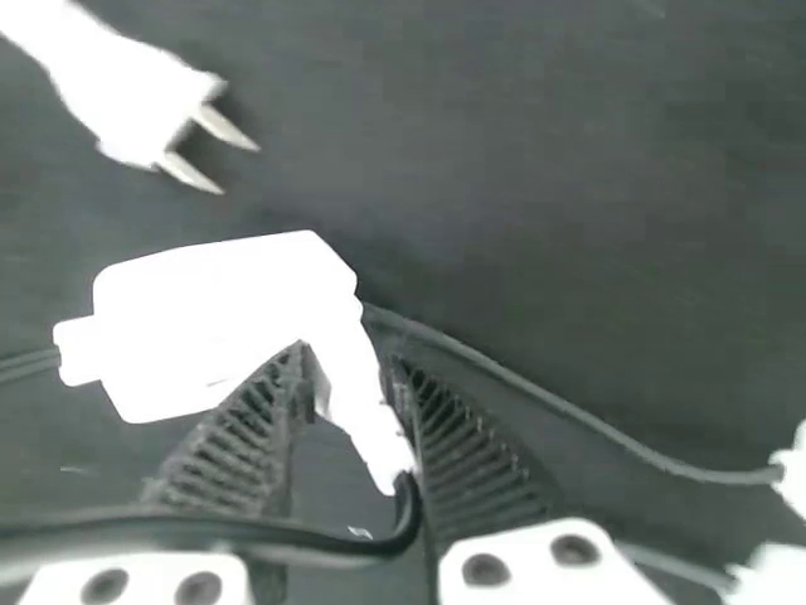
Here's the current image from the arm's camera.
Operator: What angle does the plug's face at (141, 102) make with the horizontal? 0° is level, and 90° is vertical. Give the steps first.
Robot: Normal (right, down, forward): x=0.12, y=0.35, z=-0.93
Up: x=0.07, y=0.29, z=-0.95
Result: 4°
